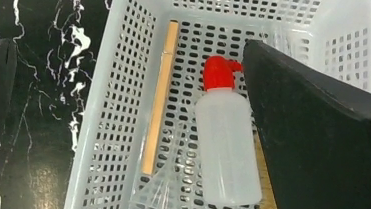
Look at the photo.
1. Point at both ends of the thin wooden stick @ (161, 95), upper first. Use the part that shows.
(175, 21) and (145, 174)
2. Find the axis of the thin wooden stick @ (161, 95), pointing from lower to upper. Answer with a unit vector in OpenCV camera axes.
[0.19, -0.98, 0.03]
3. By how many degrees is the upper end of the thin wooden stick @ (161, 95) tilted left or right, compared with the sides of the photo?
11 degrees right
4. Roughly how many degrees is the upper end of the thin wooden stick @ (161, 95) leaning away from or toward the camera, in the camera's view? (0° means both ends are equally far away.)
3 degrees away from the camera
